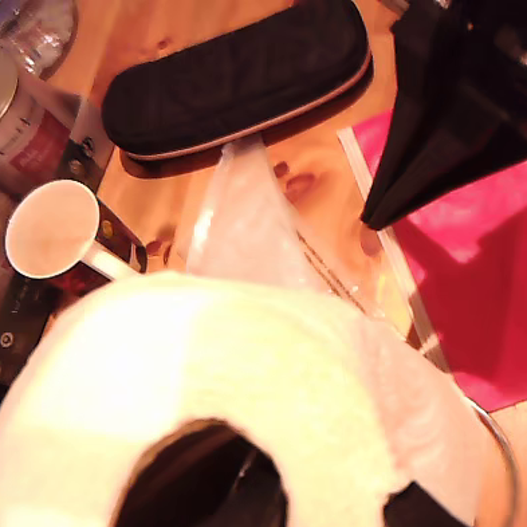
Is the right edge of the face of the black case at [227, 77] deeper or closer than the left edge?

closer

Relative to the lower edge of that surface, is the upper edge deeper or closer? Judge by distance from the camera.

deeper

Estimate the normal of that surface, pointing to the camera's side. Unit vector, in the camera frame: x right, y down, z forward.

[-0.32, -0.36, -0.87]

